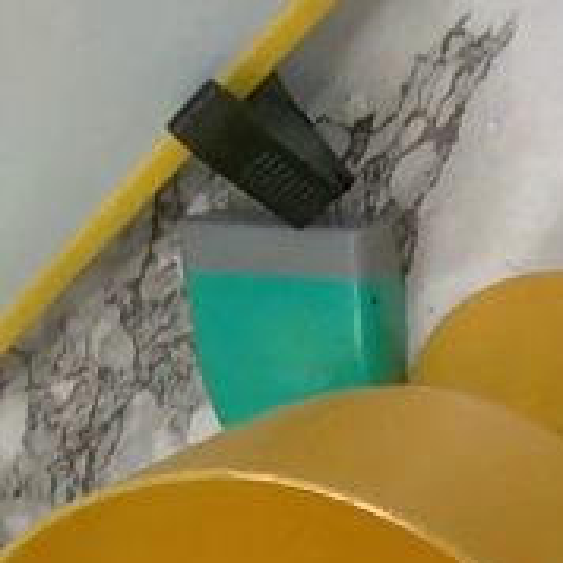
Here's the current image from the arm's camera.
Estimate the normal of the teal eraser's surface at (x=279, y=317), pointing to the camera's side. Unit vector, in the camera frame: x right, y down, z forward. x=-0.42, y=0.20, z=-0.89
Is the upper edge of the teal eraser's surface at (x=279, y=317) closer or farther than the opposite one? Closer.
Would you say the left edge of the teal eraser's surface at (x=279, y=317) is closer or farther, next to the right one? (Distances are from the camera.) Farther.
